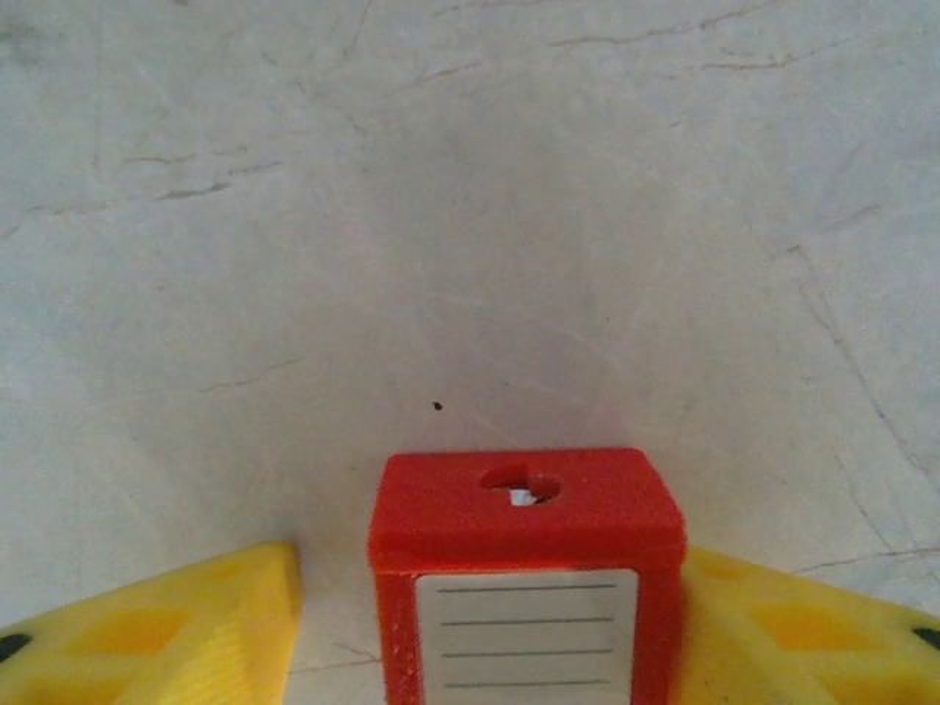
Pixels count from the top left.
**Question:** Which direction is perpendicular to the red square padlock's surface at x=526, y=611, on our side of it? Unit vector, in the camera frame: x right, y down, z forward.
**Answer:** [0.02, 0.30, -0.95]

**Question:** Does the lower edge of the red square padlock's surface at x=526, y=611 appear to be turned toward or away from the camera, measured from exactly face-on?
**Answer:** away

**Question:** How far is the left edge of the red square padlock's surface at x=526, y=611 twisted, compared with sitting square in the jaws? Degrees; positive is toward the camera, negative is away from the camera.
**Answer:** 0

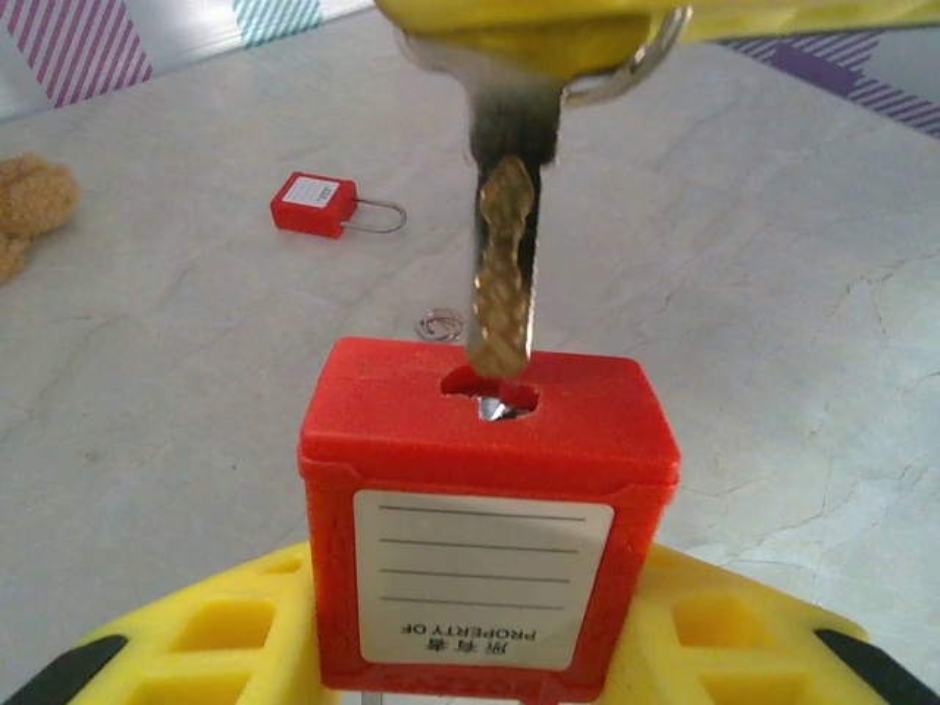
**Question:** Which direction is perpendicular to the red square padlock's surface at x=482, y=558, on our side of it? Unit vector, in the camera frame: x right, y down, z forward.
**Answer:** [-0.01, 0.45, -0.89]

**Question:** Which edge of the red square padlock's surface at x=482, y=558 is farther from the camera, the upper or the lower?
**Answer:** lower

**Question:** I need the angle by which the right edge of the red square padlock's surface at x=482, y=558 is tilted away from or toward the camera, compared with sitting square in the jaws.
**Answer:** toward by 1 degree

